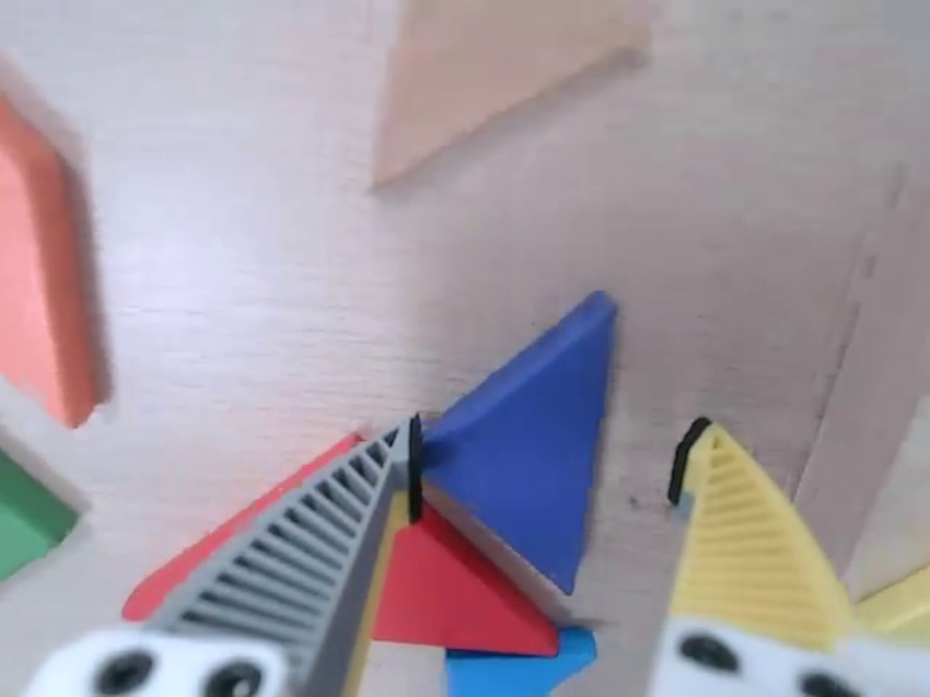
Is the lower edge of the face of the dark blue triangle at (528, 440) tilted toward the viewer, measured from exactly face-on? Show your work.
Normal (right, down, forward): (0.15, 0.45, -0.88)
Result: no

